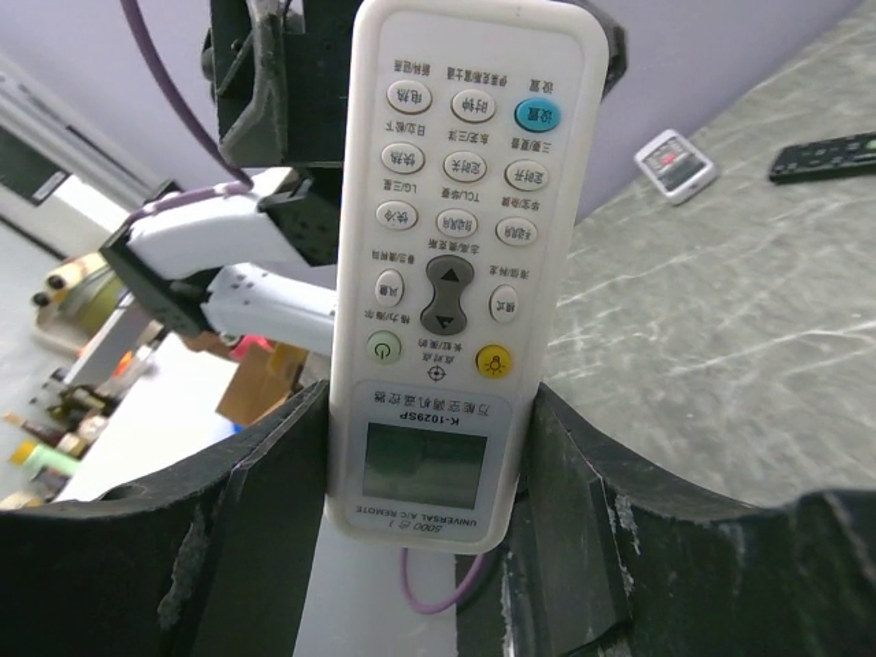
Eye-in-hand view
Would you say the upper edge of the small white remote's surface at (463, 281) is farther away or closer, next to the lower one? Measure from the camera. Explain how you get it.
Normal (right, down, forward): [0.00, 0.29, -0.96]
Result: closer
